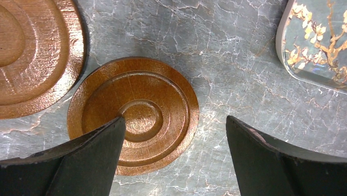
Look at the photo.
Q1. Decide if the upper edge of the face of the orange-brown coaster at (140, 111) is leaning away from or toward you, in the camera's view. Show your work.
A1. Normal (right, down, forward): [0.25, 0.27, -0.93]
Result: toward me

